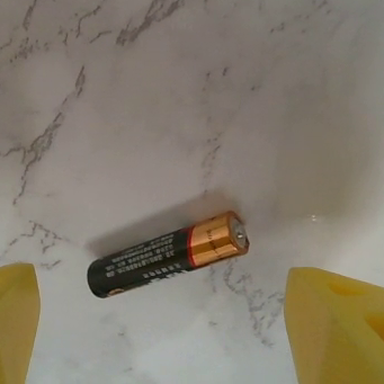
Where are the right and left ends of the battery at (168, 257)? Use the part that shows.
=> (245, 230) and (88, 285)
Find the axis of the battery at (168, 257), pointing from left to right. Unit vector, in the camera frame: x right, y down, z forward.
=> [0.83, -0.35, -0.44]
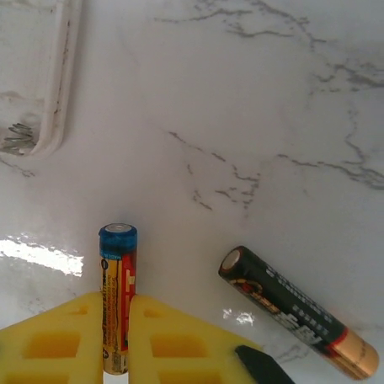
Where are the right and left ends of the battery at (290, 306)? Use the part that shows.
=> (373, 373) and (226, 255)
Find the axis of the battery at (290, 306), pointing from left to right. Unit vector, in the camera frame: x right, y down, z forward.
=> [0.77, 0.62, 0.13]
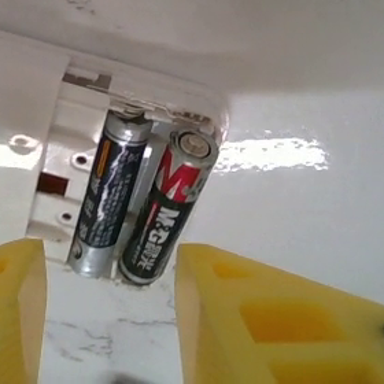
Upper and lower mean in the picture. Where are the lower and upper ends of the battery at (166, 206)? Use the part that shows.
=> (132, 283) and (198, 132)
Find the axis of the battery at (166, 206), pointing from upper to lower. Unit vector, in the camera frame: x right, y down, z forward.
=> [-0.34, 0.71, 0.62]
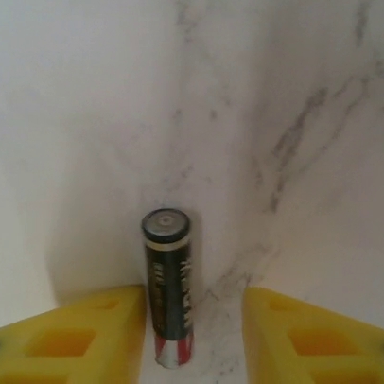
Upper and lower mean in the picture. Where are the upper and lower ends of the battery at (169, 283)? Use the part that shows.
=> (164, 208) and (175, 368)
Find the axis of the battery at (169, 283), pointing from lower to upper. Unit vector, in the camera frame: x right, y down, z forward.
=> [-0.02, -0.84, -0.54]
